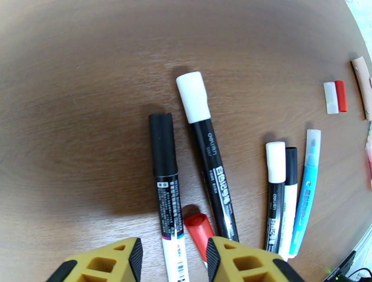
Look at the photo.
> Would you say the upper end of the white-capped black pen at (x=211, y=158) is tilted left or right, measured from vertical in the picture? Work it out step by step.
Ends: upper (x=187, y=73); lower (x=229, y=243)
Result: left
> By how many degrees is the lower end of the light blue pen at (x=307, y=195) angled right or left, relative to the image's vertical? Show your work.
Ends: lower (x=289, y=258); upper (x=313, y=129)
Result: 10° left
